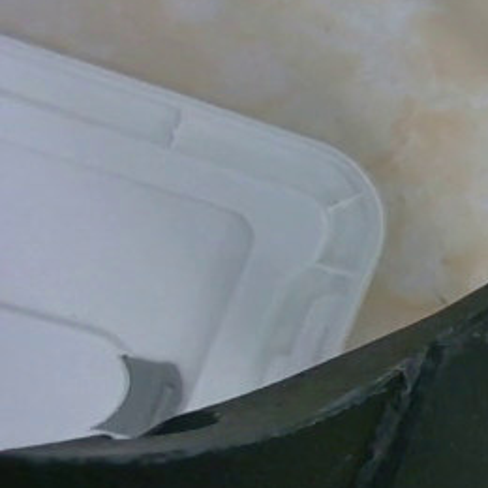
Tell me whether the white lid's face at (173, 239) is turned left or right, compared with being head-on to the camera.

Left

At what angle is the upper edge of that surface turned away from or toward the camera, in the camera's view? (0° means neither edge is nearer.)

7° toward

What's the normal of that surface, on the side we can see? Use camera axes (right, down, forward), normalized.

[-0.37, 0.11, -0.92]

